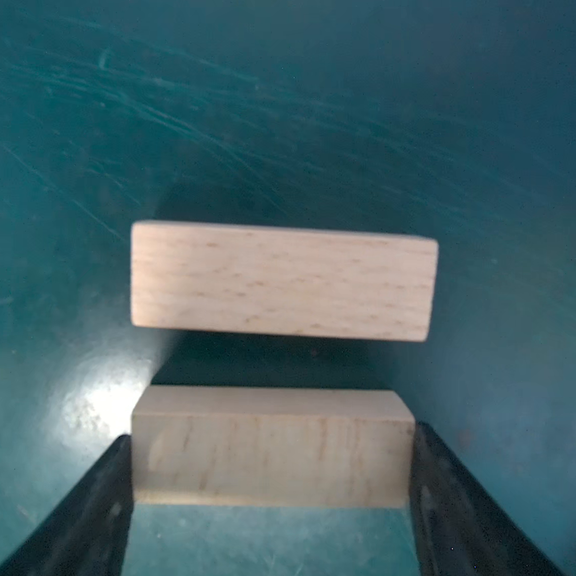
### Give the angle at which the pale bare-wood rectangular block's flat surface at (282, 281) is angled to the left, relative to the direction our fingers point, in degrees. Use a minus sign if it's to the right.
0

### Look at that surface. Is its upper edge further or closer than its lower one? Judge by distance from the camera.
Closer

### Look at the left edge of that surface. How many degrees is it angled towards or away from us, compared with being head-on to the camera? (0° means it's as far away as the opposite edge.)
5° towards

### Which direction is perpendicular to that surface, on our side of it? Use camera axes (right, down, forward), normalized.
[0.10, 0.23, -0.97]

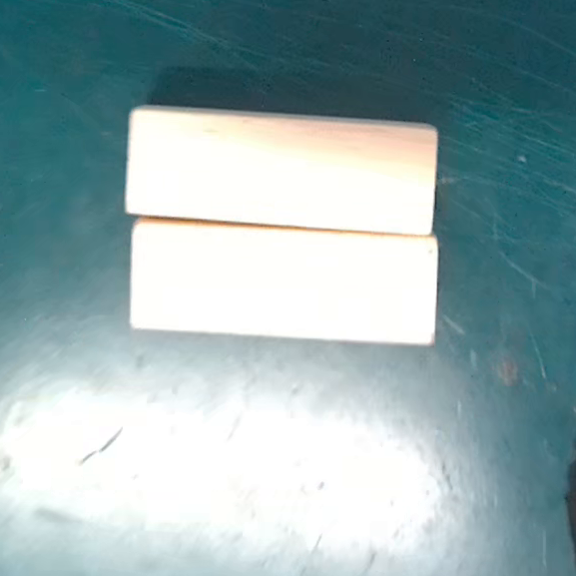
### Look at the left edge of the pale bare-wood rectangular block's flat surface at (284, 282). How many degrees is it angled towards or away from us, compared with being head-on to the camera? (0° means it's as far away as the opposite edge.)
1° away

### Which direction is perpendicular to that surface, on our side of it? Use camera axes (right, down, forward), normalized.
[-0.01, 0.31, -0.95]

